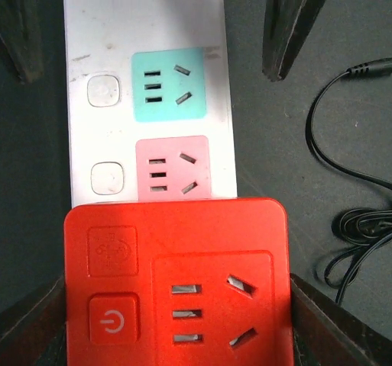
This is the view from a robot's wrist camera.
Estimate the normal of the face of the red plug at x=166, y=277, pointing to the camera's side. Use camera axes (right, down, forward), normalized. (0.03, -0.07, -1.00)
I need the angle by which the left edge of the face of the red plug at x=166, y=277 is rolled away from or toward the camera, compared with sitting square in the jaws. 0°
